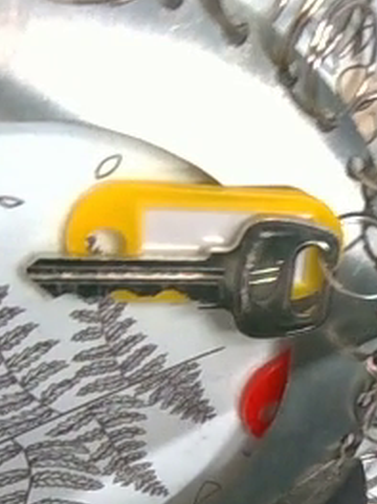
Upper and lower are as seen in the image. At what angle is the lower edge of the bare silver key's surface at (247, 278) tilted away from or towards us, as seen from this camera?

Away by 23°.

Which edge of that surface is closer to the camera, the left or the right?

Left.

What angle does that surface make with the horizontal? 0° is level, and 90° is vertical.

4°.

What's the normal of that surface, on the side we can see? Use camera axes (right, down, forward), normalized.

[0.34, 0.34, -0.88]

